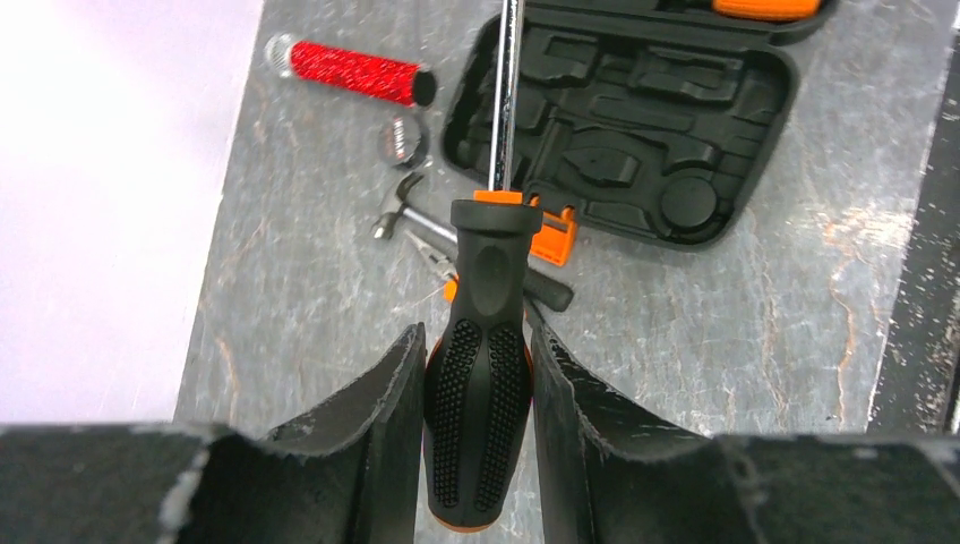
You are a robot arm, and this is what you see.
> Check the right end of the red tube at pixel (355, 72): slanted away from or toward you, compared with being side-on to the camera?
Toward.
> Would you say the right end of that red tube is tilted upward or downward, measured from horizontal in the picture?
Down.
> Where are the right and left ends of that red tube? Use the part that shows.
(435, 92) and (266, 49)
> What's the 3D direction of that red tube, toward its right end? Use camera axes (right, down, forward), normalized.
(0.81, 0.36, -0.47)
